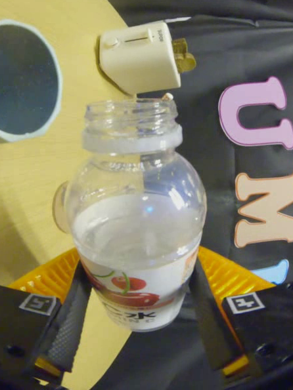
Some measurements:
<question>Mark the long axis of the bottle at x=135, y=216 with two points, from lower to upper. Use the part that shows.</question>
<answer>x=144, y=331 and x=130, y=99</answer>
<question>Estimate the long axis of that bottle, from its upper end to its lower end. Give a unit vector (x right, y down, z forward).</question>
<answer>[0.03, 0.97, 0.24]</answer>
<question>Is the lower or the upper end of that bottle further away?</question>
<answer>Lower.</answer>
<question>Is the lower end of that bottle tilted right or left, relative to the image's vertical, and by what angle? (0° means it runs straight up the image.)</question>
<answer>Right by 3°.</answer>
